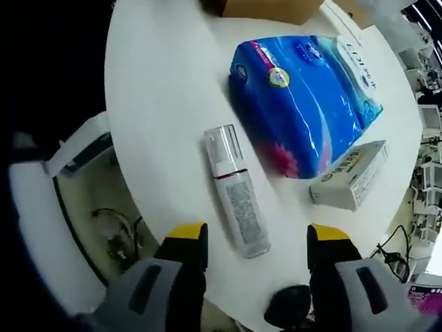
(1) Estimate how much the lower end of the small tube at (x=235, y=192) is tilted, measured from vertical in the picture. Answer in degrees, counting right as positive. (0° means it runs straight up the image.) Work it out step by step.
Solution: Ends: lower (x=256, y=256); upper (x=218, y=127)
Result: 17
